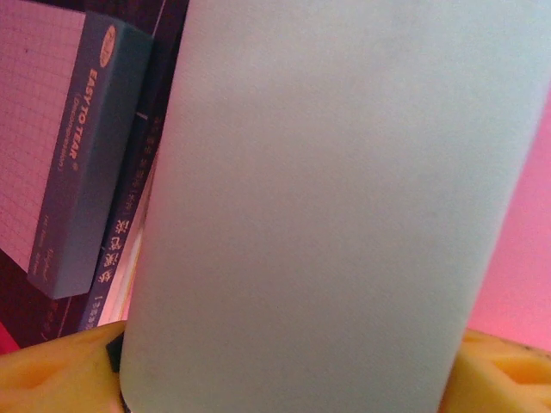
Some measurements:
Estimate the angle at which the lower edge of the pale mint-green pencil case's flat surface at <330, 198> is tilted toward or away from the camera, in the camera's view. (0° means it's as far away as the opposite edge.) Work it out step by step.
Normal (right, down, forward): (-0.19, 0.07, -0.98)
Result: away by 3°
